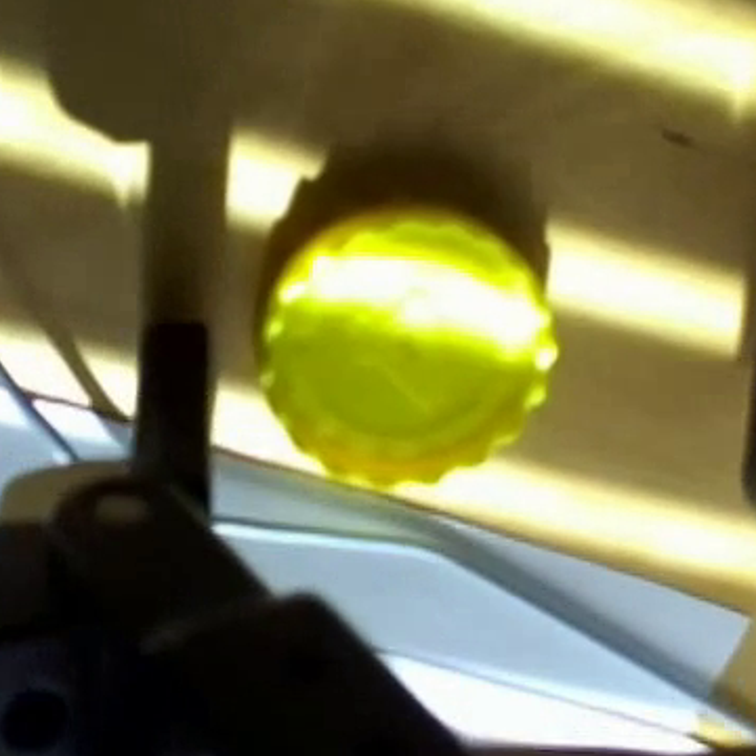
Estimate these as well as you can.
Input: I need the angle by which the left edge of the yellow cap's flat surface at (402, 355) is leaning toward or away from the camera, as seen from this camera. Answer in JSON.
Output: {"direction": "toward", "degrees": 7}
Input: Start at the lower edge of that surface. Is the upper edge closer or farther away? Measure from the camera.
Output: Closer
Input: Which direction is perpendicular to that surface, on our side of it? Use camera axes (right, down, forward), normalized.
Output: (0.10, 0.41, -0.91)
